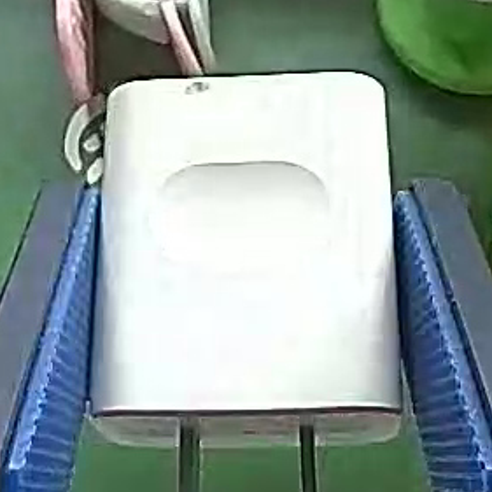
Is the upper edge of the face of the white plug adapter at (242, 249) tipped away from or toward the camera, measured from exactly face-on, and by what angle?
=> 21° away.
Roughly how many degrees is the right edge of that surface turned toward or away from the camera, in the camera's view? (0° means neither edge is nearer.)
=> 4° toward.
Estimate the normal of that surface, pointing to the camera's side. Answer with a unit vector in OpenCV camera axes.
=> x=-0.06, y=-0.36, z=-0.93
